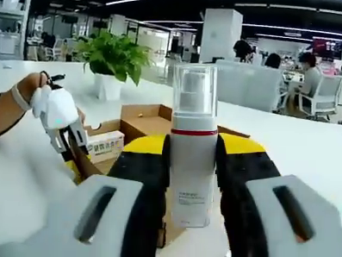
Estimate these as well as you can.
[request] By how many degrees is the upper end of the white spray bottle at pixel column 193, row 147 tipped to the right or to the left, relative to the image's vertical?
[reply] 1 degree to the right
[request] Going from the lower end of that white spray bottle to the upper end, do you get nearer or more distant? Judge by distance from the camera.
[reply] Nearer
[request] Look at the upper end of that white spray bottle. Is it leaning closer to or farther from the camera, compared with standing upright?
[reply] Farther from the camera
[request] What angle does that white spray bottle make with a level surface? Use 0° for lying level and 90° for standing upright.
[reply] 77 degrees
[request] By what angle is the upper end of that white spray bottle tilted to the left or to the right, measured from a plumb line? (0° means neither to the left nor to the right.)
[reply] 8 degrees to the left
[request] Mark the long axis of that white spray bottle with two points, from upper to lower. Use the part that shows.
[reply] column 195, row 64 and column 191, row 227
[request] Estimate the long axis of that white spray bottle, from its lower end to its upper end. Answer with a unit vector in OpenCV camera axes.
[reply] [0.01, -0.97, -0.25]
